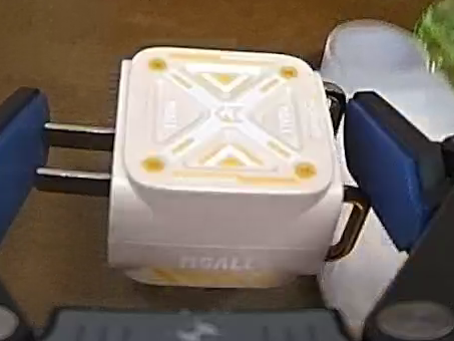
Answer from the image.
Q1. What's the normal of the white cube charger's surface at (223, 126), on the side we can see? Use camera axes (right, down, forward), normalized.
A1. [0.07, -0.64, -0.77]

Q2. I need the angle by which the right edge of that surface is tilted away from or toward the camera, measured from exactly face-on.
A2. 5 deg away

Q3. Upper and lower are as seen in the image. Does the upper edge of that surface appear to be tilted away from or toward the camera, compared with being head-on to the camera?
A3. Away

